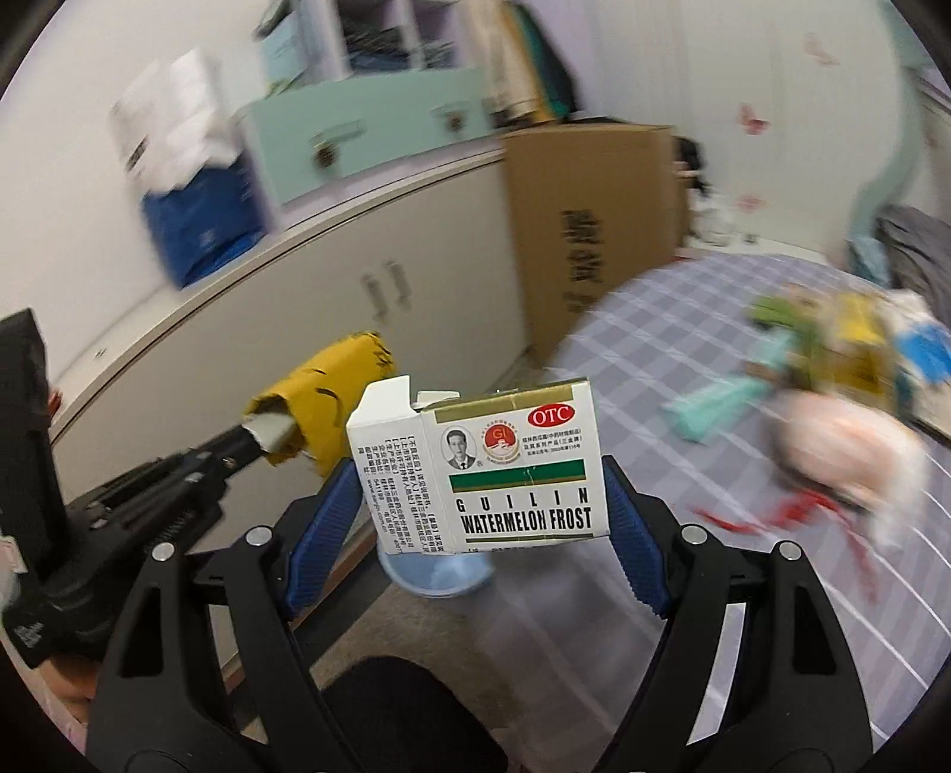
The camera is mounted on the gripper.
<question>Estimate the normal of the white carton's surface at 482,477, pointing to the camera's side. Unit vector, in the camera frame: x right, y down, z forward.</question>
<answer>(-0.23, 0.13, -0.96)</answer>
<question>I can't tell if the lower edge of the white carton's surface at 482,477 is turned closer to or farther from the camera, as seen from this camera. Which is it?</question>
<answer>farther from the camera</answer>
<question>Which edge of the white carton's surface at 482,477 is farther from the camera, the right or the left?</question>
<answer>the left edge</answer>
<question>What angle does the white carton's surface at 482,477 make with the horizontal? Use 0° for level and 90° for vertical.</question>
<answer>56 degrees</answer>
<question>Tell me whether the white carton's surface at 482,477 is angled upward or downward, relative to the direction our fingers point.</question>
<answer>upward</answer>
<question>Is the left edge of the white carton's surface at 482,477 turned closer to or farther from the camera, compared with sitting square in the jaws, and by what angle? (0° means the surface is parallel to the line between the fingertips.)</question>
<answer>13 degrees farther from the camera</answer>
